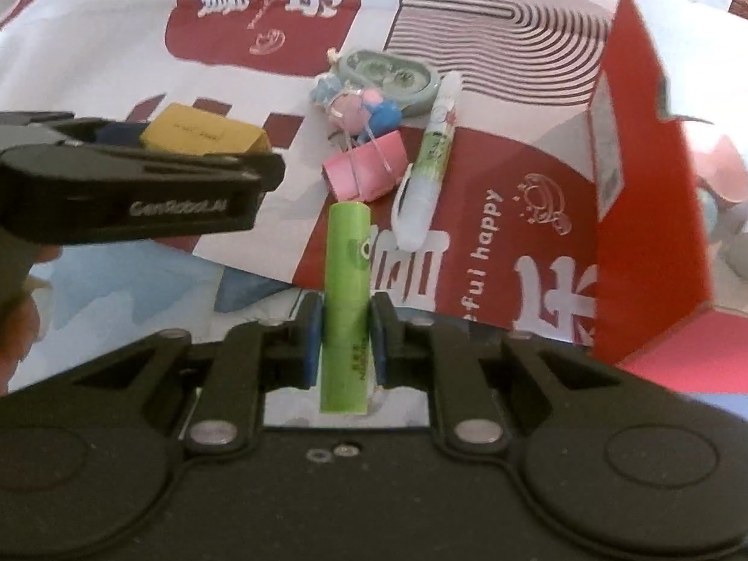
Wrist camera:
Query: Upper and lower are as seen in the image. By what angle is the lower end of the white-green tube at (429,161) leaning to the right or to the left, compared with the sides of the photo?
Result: to the left by 17 degrees
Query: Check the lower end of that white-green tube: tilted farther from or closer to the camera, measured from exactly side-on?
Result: closer to the camera
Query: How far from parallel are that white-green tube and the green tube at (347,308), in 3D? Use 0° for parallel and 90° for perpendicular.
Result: 19 degrees
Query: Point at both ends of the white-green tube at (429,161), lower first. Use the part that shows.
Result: (400,250) and (456,71)
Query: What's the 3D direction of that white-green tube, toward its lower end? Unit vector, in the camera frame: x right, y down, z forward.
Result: (-0.31, 0.88, -0.35)
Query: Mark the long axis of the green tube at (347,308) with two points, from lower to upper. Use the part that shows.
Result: (344,414) and (349,202)
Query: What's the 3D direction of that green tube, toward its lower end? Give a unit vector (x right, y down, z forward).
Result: (0.00, 0.97, -0.25)
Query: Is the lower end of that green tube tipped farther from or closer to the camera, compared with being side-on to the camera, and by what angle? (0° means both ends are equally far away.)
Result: closer to the camera by 12 degrees
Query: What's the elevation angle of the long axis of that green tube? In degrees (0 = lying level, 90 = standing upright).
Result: 9 degrees
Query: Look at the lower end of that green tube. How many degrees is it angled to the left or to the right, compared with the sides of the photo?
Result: to the left by 1 degree
